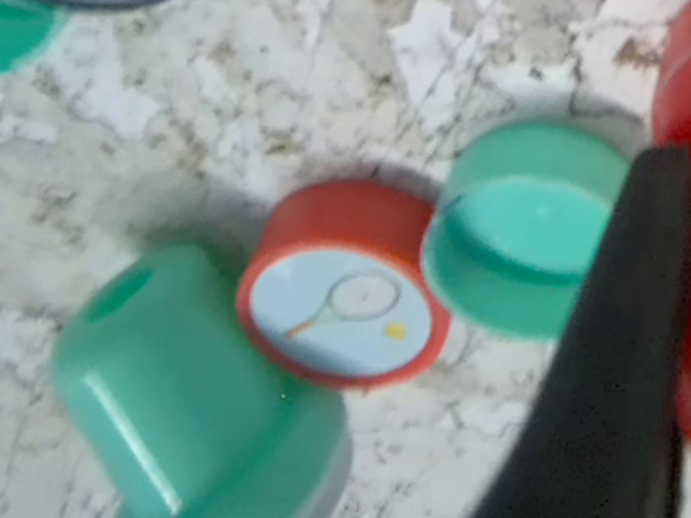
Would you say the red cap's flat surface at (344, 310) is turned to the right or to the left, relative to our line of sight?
left
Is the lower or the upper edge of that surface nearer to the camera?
upper
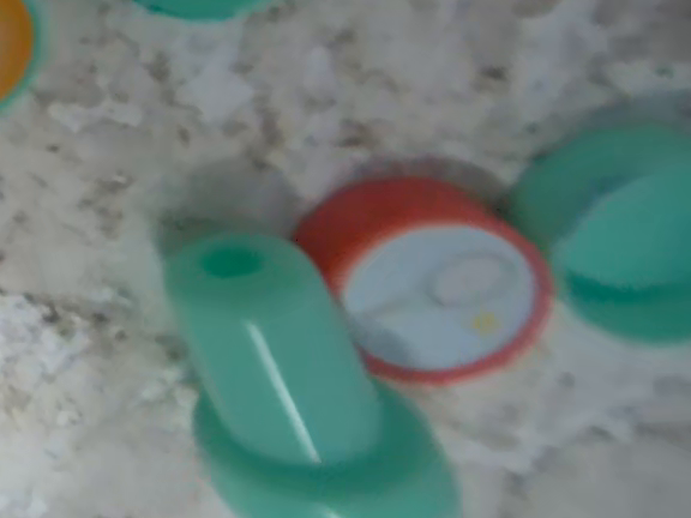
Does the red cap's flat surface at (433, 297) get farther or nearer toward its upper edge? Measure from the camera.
nearer
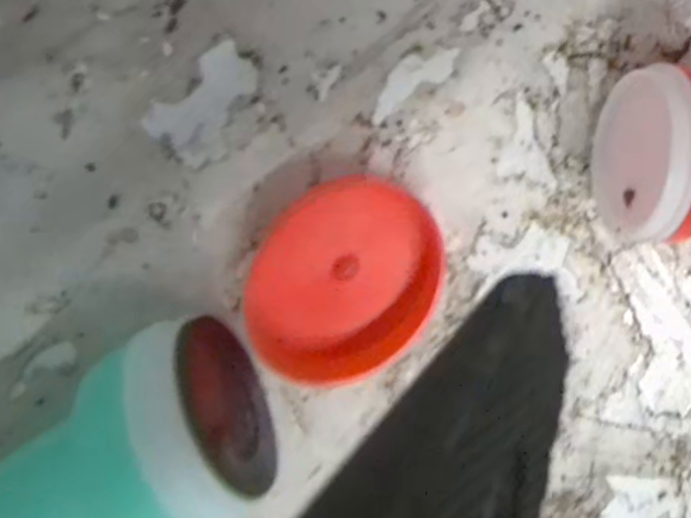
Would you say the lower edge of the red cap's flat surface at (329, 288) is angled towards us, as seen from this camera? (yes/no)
no
